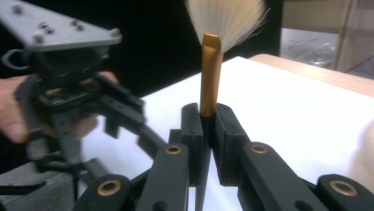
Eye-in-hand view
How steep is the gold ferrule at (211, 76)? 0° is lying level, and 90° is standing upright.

77°

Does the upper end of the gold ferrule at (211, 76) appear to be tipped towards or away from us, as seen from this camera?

Towards

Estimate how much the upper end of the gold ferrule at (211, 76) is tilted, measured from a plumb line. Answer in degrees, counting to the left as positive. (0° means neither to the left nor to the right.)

-12

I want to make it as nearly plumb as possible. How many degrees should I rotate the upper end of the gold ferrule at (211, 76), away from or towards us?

Turn it towards us by 5°

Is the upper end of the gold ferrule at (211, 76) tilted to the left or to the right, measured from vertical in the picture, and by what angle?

Right by 4°

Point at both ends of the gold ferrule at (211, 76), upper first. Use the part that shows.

(214, 34) and (208, 116)

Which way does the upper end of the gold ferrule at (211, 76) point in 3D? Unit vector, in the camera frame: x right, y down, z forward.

[0.01, -0.88, -0.48]

